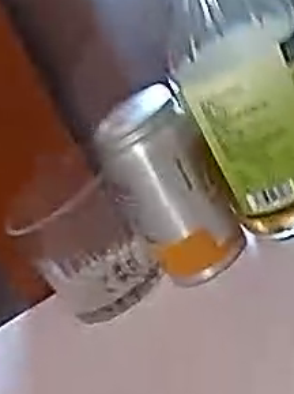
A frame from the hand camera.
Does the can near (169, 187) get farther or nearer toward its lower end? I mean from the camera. farther
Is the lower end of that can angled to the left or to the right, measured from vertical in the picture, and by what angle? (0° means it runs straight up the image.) 29 deg right
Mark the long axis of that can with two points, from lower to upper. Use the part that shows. (218, 273) and (123, 101)
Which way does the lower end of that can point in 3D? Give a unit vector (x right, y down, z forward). x=0.51, y=0.80, z=0.30
